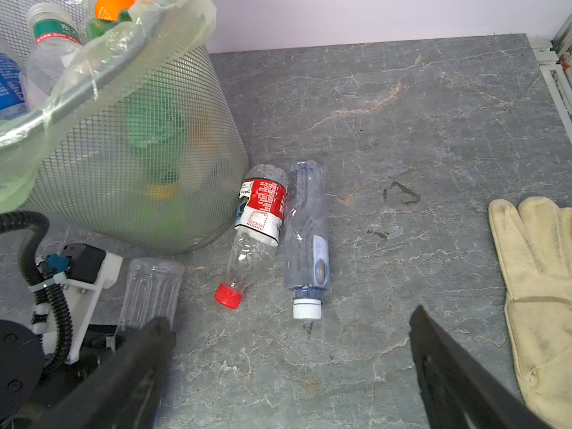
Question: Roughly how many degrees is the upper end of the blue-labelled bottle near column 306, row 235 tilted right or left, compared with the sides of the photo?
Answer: Left by 2°.

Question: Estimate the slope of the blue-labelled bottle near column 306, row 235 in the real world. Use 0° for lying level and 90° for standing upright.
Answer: 3°.

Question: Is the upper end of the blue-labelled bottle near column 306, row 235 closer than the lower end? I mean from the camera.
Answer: No.

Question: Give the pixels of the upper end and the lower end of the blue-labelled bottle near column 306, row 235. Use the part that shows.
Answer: column 304, row 160 and column 309, row 319

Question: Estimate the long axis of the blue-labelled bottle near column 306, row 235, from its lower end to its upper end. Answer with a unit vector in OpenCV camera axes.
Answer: x=0.00, y=-0.95, z=0.30

